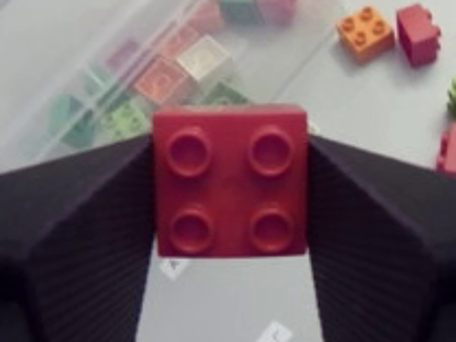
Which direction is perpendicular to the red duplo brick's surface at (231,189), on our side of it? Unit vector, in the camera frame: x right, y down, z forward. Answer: [-0.01, 0.19, -0.98]
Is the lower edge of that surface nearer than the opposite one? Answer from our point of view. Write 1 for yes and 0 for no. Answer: 0
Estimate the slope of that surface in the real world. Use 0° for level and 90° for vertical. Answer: 38 degrees.
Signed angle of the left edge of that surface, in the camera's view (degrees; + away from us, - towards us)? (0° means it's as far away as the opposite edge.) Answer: 0
